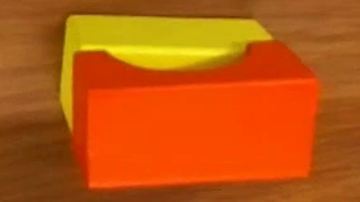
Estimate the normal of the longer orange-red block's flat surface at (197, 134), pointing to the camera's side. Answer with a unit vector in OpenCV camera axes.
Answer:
[0.24, 0.33, -0.91]
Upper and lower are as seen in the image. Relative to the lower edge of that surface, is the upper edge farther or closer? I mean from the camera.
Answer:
closer
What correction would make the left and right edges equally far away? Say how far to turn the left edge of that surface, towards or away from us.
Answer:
turn it away from us by 16°
